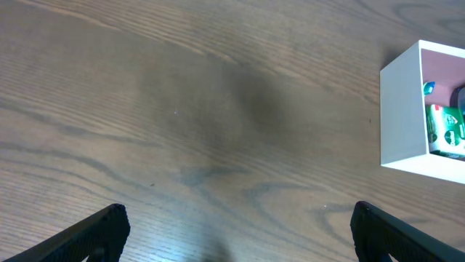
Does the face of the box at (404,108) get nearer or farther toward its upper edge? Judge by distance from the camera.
farther
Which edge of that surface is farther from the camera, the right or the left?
left
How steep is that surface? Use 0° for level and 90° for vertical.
88°
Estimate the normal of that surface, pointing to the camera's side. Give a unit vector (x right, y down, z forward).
x=-0.98, y=-0.21, z=-0.01
